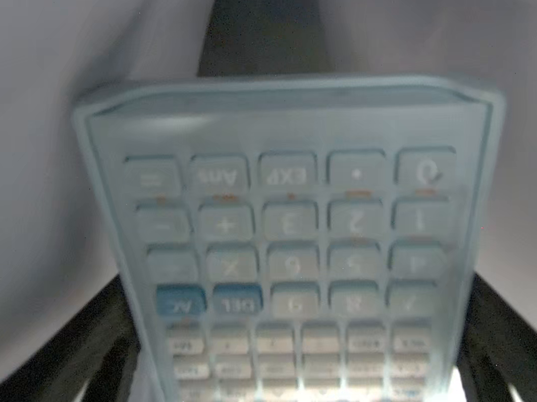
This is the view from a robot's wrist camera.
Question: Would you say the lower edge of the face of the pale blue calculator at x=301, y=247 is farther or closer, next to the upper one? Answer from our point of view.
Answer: farther

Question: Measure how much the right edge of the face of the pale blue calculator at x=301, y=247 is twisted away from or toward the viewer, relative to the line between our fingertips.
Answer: 1° toward the viewer

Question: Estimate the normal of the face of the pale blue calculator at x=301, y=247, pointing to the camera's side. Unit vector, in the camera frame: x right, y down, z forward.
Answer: [-0.10, 0.54, -0.84]

